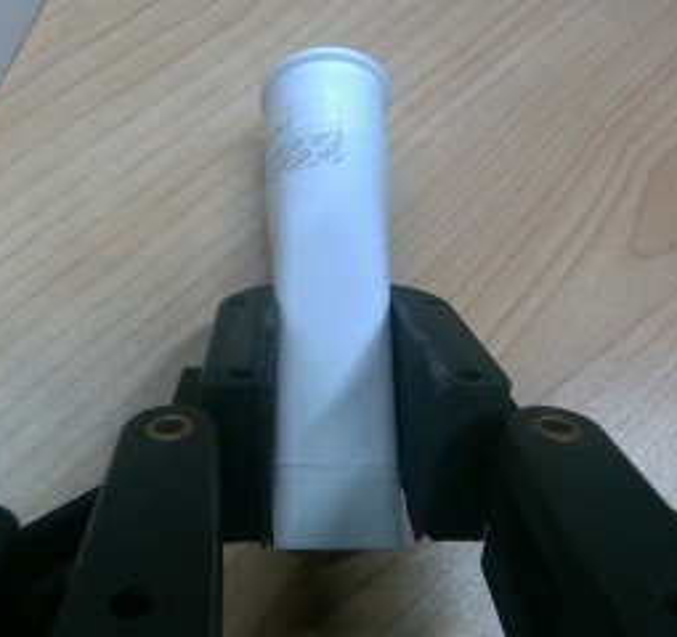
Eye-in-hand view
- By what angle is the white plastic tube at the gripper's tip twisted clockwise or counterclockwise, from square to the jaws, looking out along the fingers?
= Counterclockwise by 1 deg
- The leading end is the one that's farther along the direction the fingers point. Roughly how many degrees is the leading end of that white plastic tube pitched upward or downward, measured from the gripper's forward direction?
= Upward by 62 deg
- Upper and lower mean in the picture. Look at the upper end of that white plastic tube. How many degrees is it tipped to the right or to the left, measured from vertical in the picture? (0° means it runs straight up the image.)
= To the left by 2 deg
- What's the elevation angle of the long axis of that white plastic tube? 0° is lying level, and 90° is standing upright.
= 11 deg
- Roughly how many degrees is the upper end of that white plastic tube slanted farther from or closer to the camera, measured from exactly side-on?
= Farther from the camera by 14 deg
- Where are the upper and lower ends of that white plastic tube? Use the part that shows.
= column 323, row 48 and column 339, row 549
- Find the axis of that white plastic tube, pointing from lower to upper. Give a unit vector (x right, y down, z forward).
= [-0.03, -0.98, 0.18]
